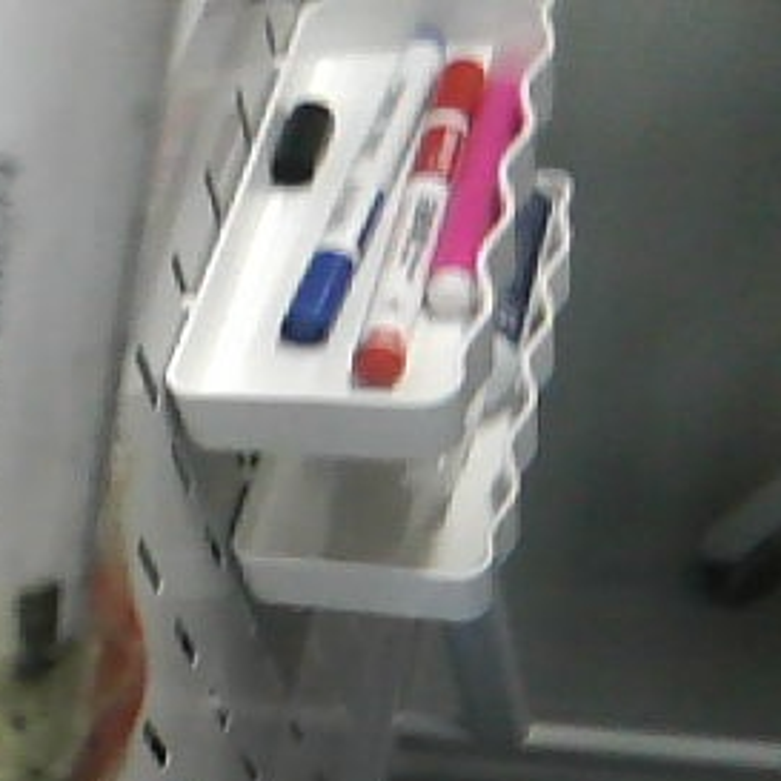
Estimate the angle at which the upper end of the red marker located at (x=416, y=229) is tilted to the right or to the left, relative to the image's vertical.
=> to the right by 16 degrees
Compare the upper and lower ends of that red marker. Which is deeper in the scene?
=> the upper end
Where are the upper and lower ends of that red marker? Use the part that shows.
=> (x=464, y=59) and (x=372, y=386)
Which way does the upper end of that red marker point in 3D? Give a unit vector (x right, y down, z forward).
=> (0.18, -0.75, 0.64)
